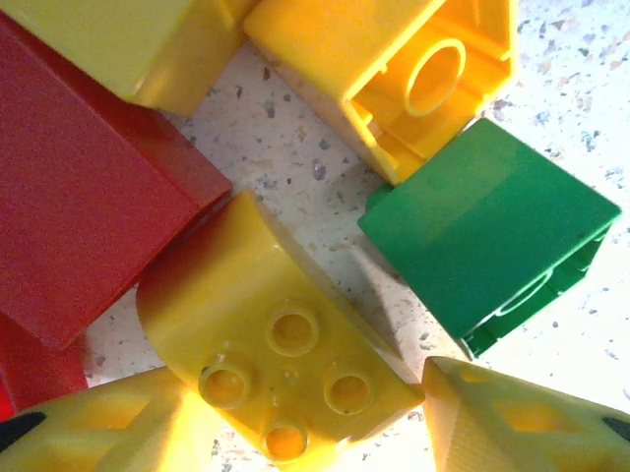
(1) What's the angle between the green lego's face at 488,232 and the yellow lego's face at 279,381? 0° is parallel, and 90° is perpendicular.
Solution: 49 deg
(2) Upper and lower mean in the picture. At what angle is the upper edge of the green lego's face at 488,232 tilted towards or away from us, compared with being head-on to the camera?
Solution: away by 22 deg
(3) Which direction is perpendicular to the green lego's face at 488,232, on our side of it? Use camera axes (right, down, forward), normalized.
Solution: [-0.39, -0.37, -0.84]
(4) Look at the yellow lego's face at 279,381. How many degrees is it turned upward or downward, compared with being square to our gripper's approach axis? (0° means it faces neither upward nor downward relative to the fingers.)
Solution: up by 13 deg
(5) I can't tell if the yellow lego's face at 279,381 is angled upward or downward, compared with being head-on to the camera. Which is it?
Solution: down
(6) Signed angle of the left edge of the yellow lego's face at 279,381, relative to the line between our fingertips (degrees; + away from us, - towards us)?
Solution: -10
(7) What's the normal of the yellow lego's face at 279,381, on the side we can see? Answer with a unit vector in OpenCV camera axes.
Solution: [0.15, 0.24, -0.96]
